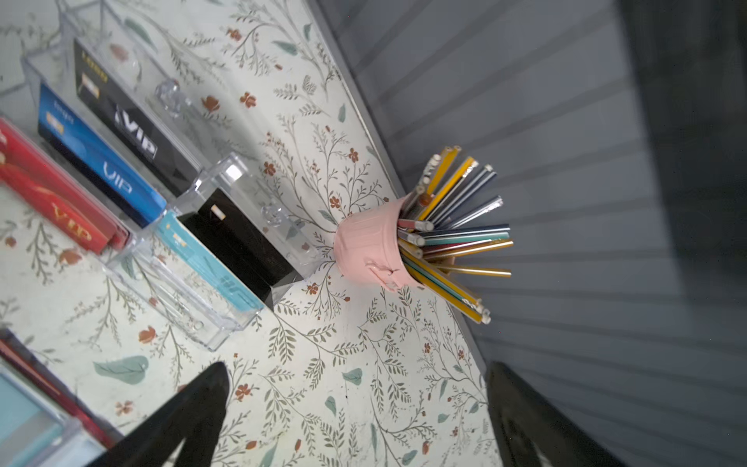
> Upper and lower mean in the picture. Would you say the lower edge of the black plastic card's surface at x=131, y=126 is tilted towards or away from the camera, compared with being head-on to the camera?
Away from the camera.
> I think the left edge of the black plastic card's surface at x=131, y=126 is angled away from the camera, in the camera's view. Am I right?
Yes.
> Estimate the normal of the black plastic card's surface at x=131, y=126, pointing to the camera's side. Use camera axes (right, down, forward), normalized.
[-0.35, 0.63, -0.69]
